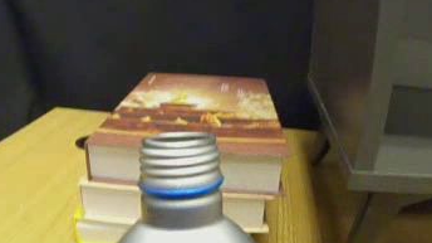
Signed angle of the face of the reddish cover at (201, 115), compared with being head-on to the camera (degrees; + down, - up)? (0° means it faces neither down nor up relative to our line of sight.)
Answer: -67
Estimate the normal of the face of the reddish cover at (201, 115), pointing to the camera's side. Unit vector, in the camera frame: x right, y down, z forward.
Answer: x=0.06, y=-0.91, z=-0.40
